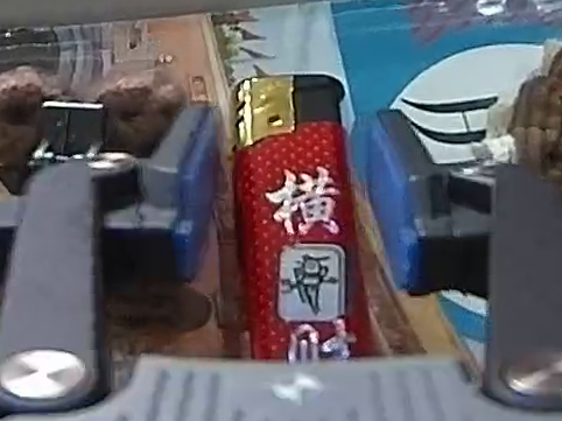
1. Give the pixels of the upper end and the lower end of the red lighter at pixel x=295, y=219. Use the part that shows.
x=285, y=75 and x=305, y=362
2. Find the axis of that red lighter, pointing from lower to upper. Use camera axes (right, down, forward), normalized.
x=-0.05, y=-0.90, z=0.44
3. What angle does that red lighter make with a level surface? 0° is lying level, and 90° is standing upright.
1°
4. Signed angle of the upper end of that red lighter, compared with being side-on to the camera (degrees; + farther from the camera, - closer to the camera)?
26
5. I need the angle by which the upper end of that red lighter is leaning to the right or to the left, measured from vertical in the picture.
4° to the left
